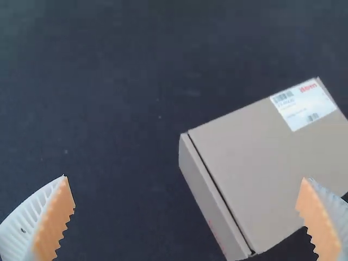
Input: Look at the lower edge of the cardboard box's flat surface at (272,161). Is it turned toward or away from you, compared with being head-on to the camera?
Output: Toward
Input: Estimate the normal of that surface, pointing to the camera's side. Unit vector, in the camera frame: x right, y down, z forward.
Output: x=0.01, y=-0.43, z=-0.90
